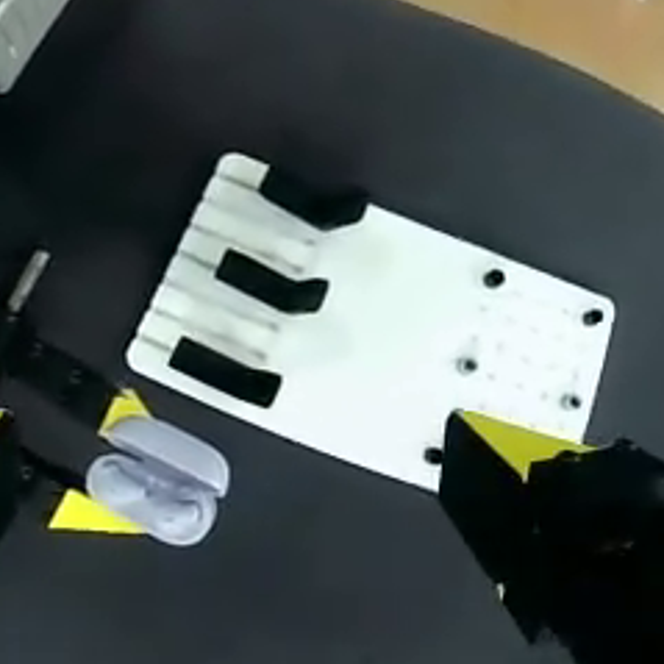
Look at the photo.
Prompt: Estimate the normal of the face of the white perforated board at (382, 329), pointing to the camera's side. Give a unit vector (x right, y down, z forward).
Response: (0.10, -0.15, -0.98)

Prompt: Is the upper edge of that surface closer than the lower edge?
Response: No.

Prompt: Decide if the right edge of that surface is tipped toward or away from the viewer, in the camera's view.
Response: Away.

